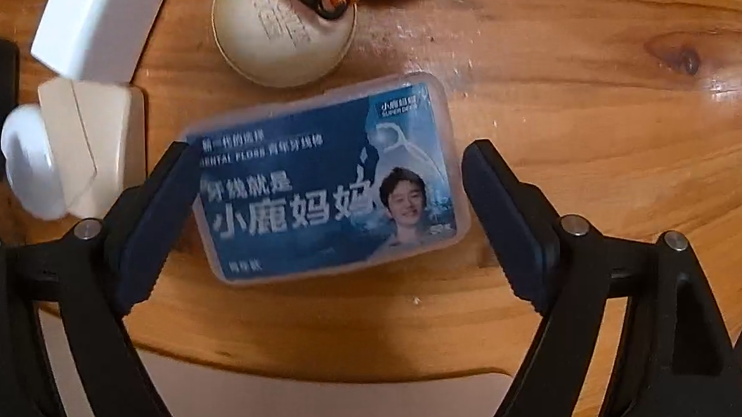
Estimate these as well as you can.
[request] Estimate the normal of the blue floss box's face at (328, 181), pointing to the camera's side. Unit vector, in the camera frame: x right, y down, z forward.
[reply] [0.07, 0.27, -0.96]
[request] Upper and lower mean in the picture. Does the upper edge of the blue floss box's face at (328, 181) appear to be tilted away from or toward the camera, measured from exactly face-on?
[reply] Toward.
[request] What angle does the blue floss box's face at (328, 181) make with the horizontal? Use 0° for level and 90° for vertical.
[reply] 2°.
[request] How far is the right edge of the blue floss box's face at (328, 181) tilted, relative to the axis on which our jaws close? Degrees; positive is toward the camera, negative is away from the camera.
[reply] 2
